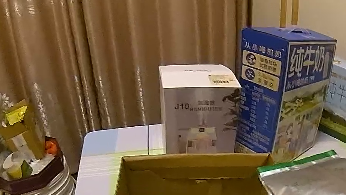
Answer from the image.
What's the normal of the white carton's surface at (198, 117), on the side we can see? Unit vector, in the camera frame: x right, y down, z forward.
(0.10, 0.38, -0.92)

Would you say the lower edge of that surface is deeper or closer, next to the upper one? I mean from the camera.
deeper

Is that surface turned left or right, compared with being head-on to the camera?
right

